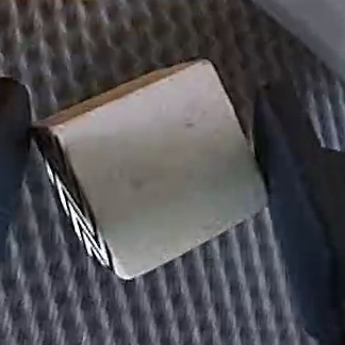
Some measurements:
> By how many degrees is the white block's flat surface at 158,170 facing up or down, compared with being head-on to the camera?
3° down
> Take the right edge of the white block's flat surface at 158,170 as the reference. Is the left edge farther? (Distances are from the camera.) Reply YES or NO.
NO
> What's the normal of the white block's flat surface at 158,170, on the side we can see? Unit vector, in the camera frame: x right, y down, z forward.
(0.17, 0.05, -0.98)
